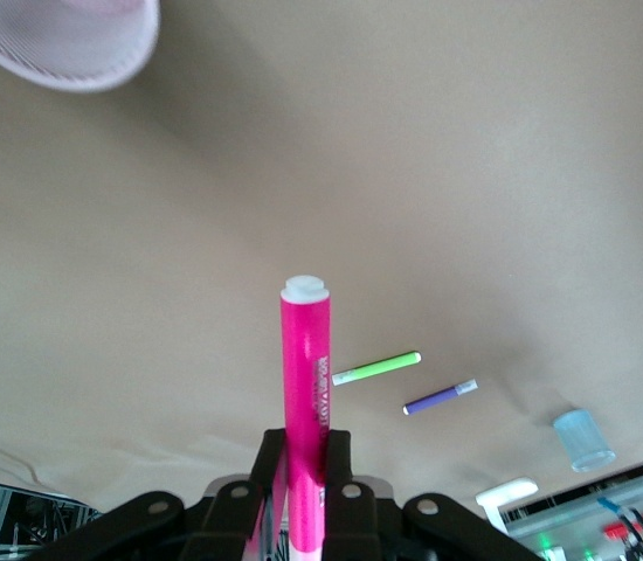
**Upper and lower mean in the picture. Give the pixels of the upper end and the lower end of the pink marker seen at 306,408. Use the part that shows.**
307,276 and 305,560

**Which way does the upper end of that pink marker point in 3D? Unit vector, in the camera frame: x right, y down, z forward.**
x=0.02, y=-0.96, z=-0.27

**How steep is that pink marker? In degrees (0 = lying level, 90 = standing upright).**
31°

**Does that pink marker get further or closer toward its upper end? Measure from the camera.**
Closer

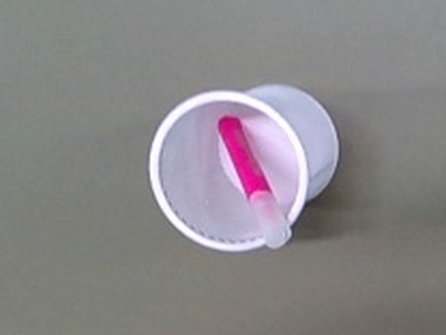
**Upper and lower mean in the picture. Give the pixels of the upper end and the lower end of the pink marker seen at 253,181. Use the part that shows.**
223,117 and 283,245

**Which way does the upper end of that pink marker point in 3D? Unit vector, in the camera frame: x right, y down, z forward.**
x=-0.26, y=-0.62, z=0.74

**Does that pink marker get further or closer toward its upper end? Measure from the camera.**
Further

